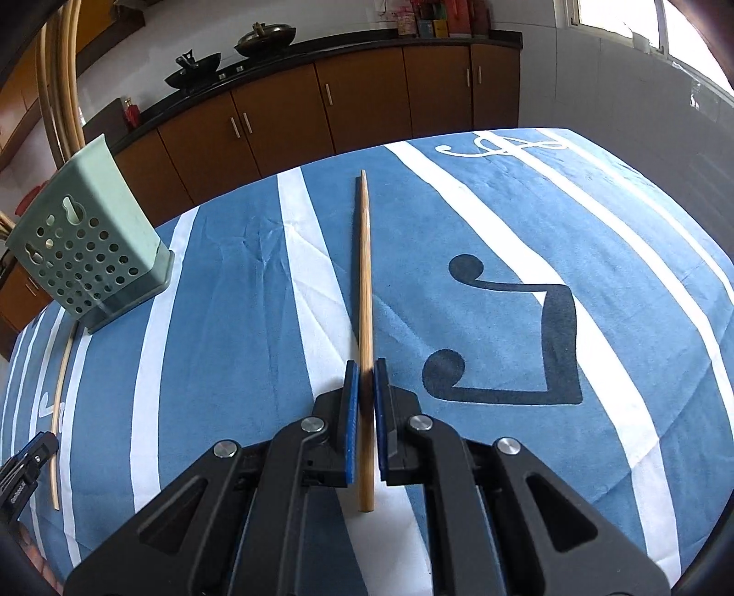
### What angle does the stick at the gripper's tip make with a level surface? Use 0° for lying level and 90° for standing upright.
1°

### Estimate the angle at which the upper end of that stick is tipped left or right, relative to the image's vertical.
0°

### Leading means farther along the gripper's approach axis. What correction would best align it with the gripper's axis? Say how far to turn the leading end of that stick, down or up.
Turn it 35° down

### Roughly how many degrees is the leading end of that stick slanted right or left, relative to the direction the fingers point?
0°

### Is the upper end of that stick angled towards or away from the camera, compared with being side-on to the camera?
Away

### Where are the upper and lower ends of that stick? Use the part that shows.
(365, 170) and (367, 511)

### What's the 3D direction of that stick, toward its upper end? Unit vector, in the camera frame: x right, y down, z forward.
(-0.01, -0.76, 0.65)

